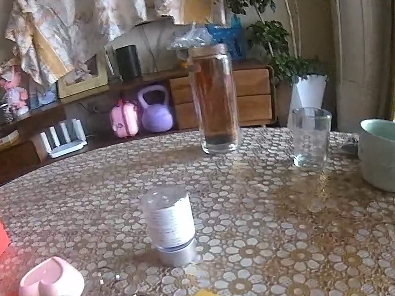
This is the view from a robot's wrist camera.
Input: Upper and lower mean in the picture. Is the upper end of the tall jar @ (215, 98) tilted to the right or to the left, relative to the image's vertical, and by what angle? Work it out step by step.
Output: Ends: upper (206, 45); lower (223, 153)
Result: To the left by 9°.
